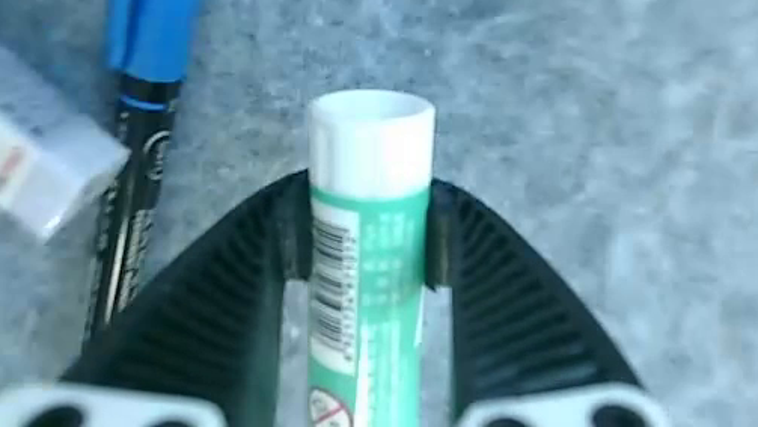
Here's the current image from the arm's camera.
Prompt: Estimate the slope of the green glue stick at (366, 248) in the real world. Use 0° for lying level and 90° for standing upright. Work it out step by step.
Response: Ends: upper (366, 91); lower (367, 426)
Axis, lower to upper (right, down, forward): x=0.00, y=-0.93, z=-0.36
Up: x=0.03, y=0.49, z=-0.87
Result: 8 deg

